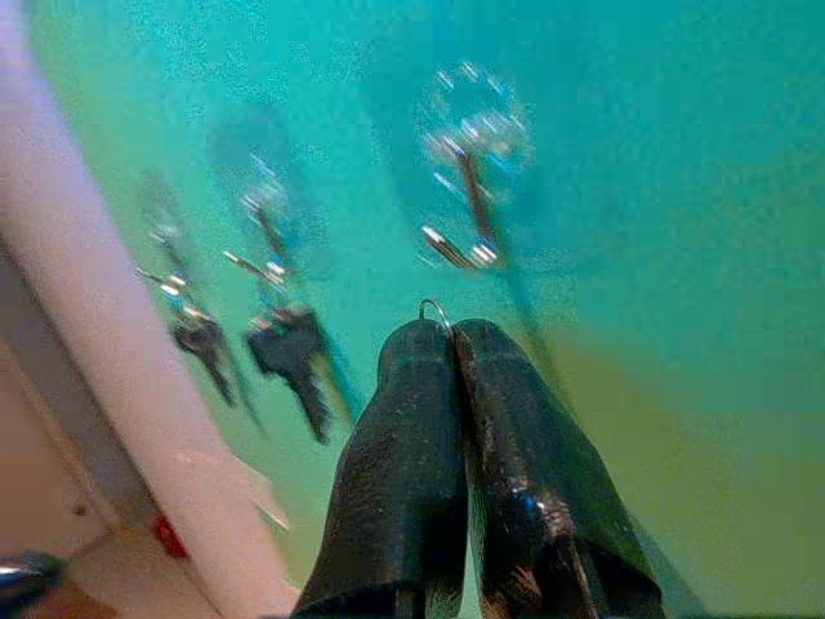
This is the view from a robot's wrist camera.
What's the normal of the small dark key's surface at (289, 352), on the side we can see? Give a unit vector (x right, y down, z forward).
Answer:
[0.37, 0.26, -0.89]
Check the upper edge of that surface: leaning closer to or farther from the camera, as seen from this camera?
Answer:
Closer to the camera
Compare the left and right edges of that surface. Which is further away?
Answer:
The right edge
